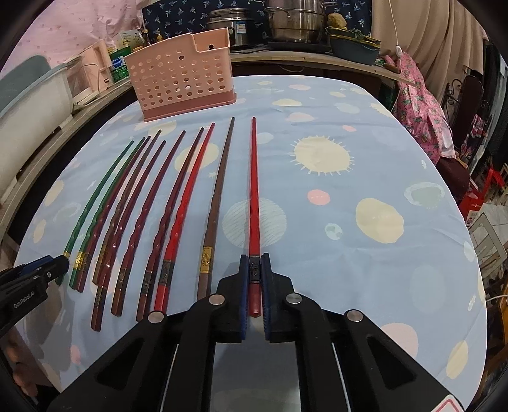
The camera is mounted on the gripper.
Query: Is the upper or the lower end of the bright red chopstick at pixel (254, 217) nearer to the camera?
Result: The lower end
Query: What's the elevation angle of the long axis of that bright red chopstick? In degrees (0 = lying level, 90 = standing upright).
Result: 2°
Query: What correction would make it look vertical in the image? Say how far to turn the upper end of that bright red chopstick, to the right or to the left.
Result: Turn it to the right by 1°
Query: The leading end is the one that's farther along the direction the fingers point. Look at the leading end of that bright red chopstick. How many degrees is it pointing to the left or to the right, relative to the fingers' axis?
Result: To the left by 1°
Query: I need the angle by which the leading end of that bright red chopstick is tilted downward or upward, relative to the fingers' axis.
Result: Upward by 36°
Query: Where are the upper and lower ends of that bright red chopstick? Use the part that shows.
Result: (253, 117) and (255, 317)
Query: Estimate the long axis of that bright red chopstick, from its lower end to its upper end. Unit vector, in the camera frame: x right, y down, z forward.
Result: x=-0.01, y=-0.75, z=0.66
